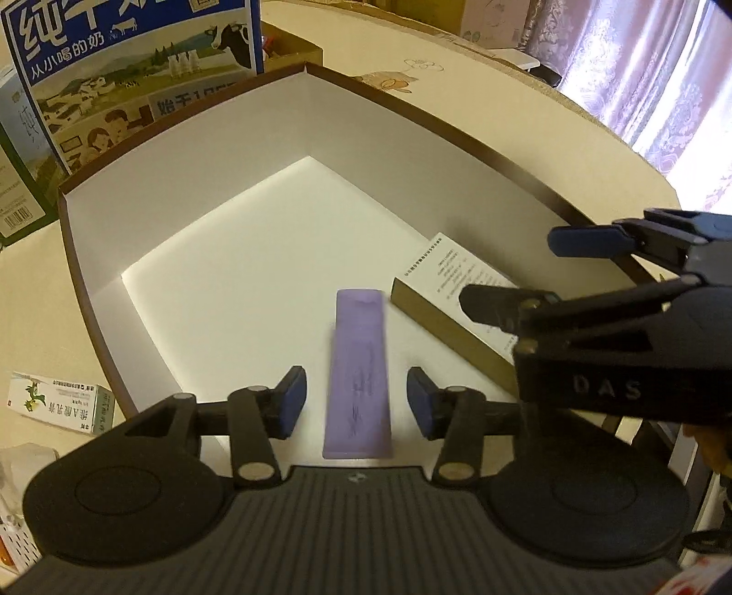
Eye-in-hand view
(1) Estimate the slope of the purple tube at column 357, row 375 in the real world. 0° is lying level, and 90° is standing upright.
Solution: 4°
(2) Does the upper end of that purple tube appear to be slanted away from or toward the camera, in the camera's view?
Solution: Away
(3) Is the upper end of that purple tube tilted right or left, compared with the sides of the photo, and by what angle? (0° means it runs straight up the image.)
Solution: Right by 1°
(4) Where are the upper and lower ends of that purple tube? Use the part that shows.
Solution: column 359, row 288 and column 356, row 460
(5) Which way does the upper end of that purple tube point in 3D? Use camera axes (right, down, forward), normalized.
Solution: x=0.00, y=-0.90, z=0.44
